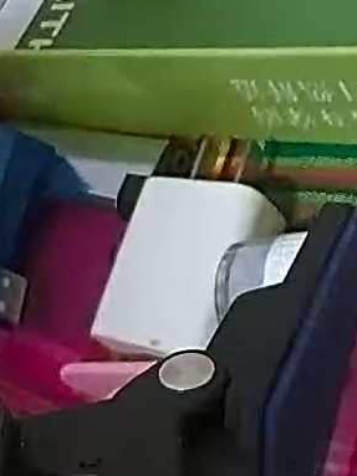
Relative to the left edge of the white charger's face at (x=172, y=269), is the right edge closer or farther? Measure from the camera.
closer
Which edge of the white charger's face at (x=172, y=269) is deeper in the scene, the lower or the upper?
upper
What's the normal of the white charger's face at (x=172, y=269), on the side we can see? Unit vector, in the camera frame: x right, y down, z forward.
(-0.53, -0.45, -0.72)
